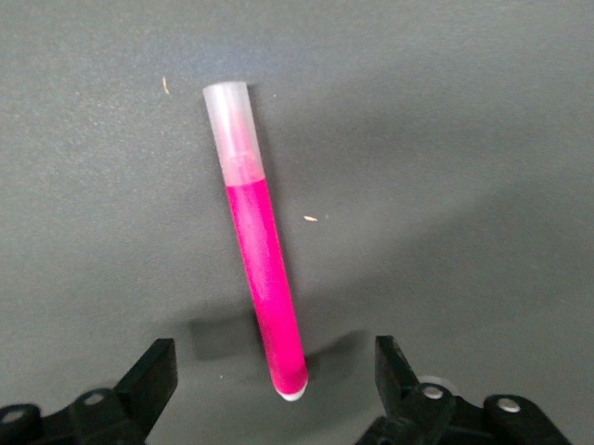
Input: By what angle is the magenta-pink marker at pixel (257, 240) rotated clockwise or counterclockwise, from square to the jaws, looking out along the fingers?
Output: CCW by 10 deg
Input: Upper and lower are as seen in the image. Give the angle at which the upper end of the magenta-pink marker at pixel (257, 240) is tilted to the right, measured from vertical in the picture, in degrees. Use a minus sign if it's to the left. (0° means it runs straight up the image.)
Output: -13
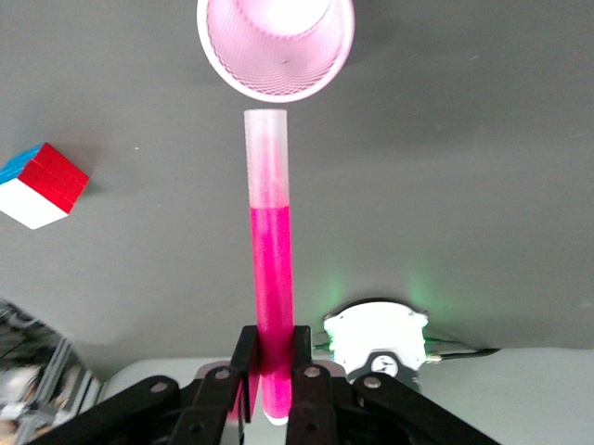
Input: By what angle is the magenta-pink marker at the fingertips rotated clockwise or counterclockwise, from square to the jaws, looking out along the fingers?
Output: 0 deg
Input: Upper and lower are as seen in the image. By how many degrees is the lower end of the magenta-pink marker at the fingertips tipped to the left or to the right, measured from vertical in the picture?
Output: right by 2 deg
